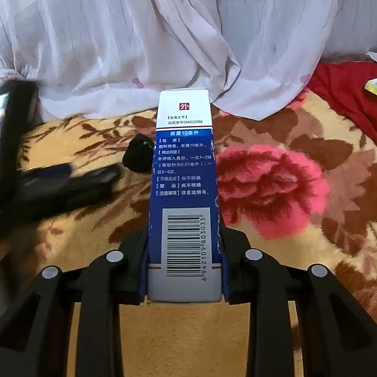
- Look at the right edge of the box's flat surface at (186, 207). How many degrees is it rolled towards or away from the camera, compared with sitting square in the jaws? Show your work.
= Normal (right, down, forward): x=-0.07, y=-0.38, z=-0.92
Line between the fingertips: x=1.00, y=0.00, z=0.02
Result: towards by 5°
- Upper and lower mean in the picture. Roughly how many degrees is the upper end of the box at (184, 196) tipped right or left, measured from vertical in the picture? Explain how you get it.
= Ends: upper (182, 88); lower (186, 302)
Result: left by 1°
